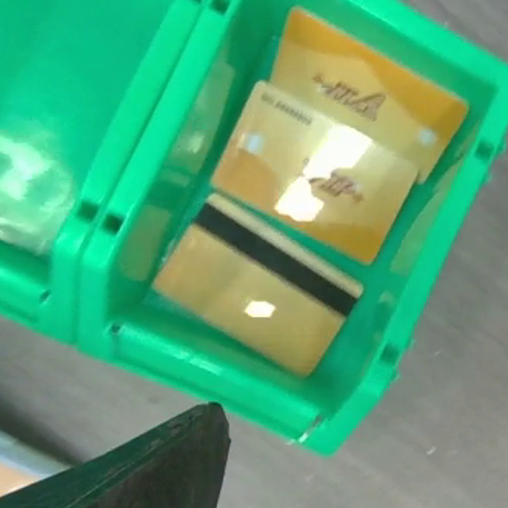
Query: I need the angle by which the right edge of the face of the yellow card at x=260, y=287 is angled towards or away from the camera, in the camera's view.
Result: 3° towards
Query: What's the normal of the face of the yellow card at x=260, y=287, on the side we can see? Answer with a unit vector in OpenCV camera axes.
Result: [-0.06, -0.06, -1.00]
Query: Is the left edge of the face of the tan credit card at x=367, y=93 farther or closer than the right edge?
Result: farther
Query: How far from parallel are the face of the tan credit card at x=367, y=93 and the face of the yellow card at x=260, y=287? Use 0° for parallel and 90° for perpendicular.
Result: 55°
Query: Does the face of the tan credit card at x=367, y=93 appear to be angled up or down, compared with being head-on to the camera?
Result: down
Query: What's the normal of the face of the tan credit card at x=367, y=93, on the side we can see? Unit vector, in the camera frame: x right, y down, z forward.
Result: [-0.40, 0.70, -0.60]
